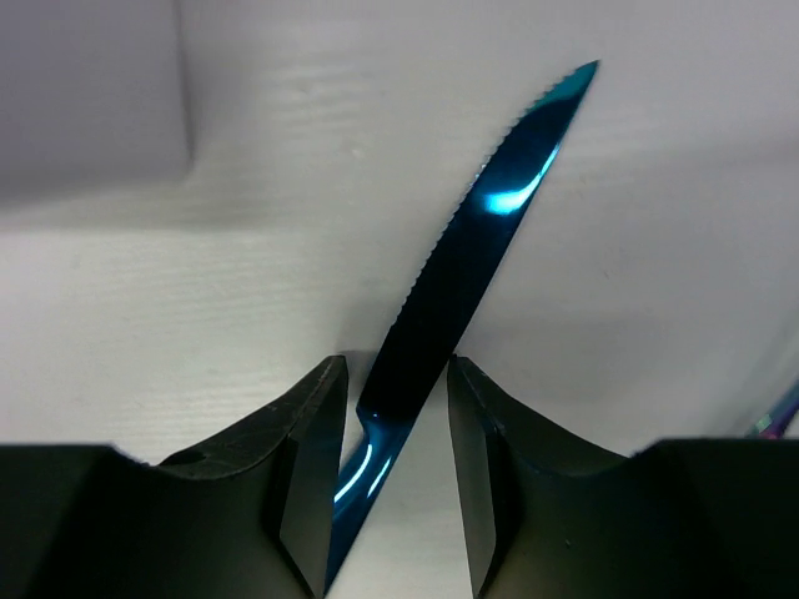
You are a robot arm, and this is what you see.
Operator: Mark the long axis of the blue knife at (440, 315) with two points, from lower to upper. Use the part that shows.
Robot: (310, 577) and (571, 51)
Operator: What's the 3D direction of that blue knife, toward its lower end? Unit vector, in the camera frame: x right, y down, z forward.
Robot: [-0.41, 0.88, 0.24]
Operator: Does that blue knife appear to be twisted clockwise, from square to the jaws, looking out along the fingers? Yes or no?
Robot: Yes
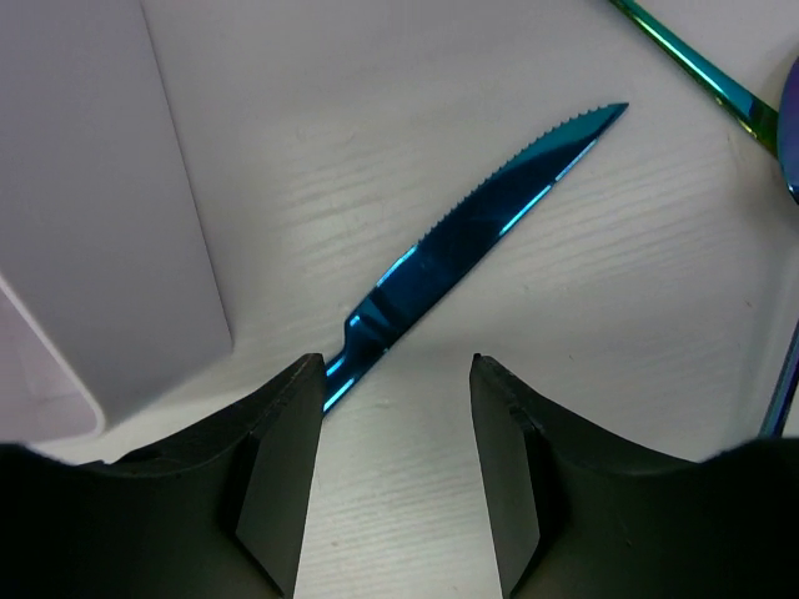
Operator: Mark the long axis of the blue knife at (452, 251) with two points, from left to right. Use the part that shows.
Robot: (307, 394) and (613, 91)
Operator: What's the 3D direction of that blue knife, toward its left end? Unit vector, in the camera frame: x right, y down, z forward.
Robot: [-0.70, 0.69, 0.18]
